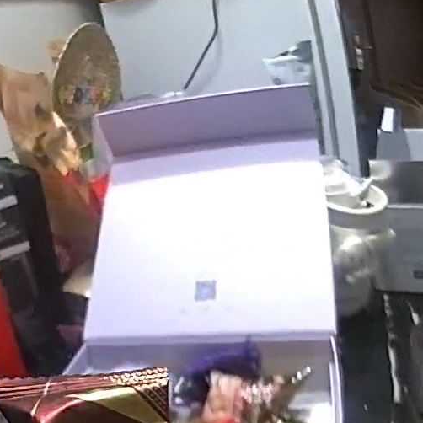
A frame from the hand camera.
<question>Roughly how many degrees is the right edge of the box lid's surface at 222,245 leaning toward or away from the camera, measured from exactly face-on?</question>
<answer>13 deg toward</answer>
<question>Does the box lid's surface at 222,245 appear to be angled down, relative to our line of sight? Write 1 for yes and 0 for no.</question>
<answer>0</answer>
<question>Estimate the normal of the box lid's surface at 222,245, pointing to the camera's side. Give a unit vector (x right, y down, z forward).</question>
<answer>x=-0.21, y=-0.57, z=-0.79</answer>
